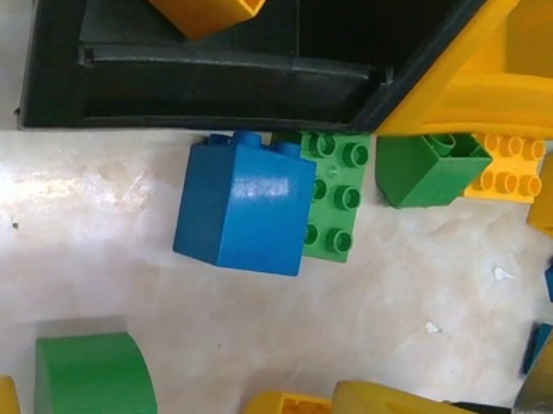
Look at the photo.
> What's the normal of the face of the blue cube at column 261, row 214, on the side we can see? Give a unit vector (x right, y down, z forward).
(0.57, 0.07, -0.82)
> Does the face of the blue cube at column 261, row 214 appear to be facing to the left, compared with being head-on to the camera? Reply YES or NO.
NO
